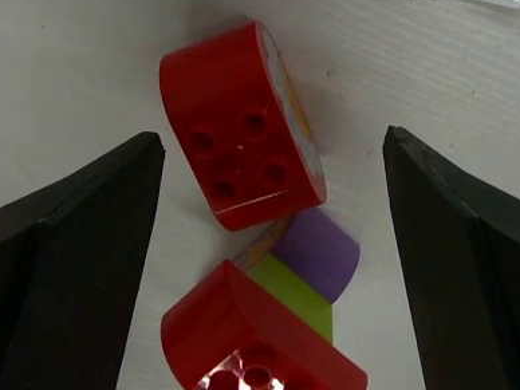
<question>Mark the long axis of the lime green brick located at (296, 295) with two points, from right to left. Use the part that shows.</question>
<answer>(339, 331) and (255, 261)</answer>
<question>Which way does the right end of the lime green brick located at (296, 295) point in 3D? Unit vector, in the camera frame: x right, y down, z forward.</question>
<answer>(0.74, 0.63, 0.25)</answer>
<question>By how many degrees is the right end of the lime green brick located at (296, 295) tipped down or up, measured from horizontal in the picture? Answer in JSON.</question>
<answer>{"direction": "down", "degrees": 40}</answer>
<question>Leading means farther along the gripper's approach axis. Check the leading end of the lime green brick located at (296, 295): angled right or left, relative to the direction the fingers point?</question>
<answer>Left</answer>
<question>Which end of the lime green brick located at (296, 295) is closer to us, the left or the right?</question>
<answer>Left</answer>
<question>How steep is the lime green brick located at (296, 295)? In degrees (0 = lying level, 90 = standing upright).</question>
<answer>2°</answer>
